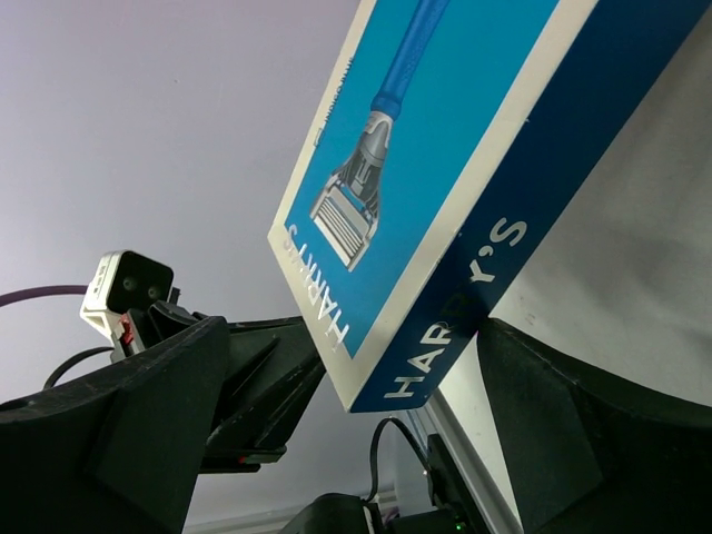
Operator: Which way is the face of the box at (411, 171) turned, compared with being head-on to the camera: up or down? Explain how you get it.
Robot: Normal (right, down, forward): (-0.83, -0.15, -0.53)
Result: up
